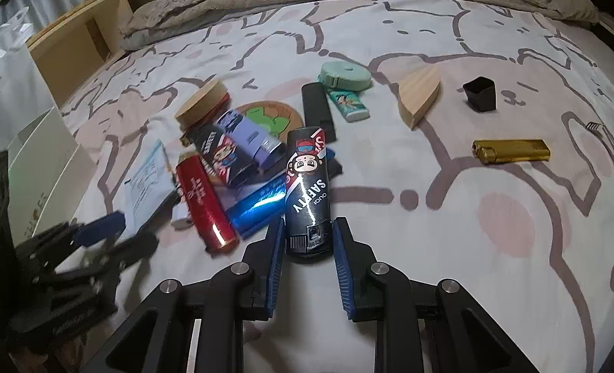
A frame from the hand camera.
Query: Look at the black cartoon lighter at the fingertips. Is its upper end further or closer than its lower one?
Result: further
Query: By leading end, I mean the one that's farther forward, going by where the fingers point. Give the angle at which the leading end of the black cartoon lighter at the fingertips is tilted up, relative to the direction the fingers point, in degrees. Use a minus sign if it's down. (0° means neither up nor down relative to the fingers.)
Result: 44
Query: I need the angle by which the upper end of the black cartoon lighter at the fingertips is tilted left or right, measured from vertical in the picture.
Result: left by 3 degrees
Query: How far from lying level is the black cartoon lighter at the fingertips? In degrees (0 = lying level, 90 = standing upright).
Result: 10 degrees
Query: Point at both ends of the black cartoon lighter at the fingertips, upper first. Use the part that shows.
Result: (303, 126) and (311, 258)
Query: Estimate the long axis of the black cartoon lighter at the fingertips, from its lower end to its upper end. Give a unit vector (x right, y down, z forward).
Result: x=-0.05, y=-0.90, z=0.43
